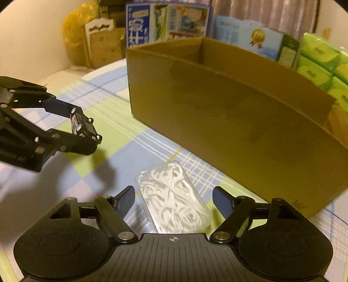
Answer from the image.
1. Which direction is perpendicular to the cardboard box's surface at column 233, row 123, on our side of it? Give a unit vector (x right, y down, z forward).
x=-0.64, y=0.52, z=-0.56
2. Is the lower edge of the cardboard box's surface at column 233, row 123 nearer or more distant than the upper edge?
more distant
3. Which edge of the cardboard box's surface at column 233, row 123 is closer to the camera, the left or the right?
the right edge
